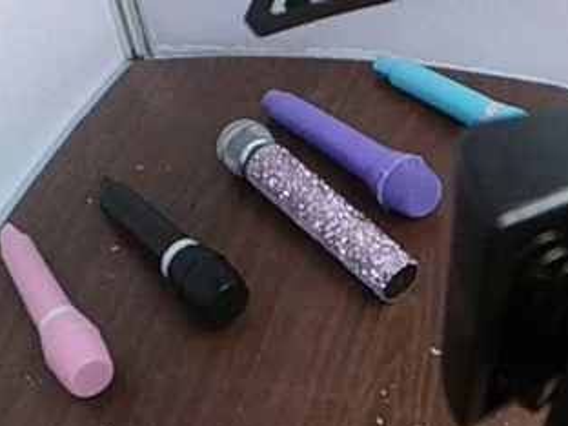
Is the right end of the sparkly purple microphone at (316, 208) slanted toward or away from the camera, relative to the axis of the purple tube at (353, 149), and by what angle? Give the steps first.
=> Ends: right (408, 288); left (222, 130)
Axis, left to right (right, down, forward): x=0.57, y=0.52, z=-0.63
Other ends: right (438, 206); left (265, 94)
Other axis, left to right: x=0.53, y=0.45, z=-0.72
Result: away from the camera by 7 degrees
